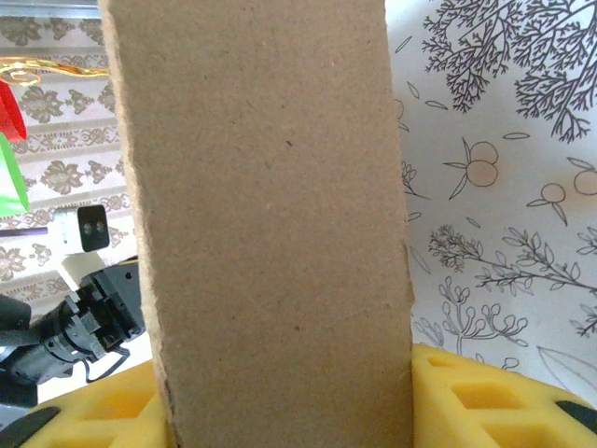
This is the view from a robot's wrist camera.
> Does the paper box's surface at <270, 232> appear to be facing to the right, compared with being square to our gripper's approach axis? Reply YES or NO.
YES
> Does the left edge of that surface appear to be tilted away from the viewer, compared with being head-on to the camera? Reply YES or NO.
NO
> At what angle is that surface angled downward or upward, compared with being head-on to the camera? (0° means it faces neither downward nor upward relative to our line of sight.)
6 degrees down.
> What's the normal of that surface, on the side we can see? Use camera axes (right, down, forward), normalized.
[0.35, 0.07, -0.93]
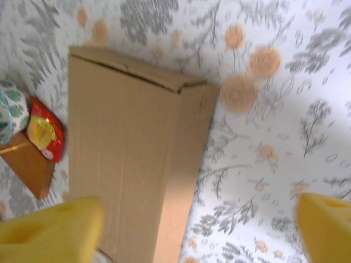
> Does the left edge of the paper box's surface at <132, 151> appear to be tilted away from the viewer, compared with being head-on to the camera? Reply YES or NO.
YES
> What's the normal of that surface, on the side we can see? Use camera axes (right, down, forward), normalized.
[-0.55, 0.28, -0.79]
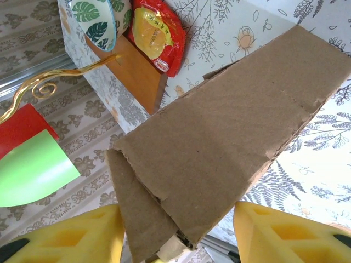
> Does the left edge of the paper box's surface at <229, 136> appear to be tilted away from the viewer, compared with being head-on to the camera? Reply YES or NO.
NO
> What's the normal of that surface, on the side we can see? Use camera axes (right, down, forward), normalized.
[0.13, -0.45, -0.88]
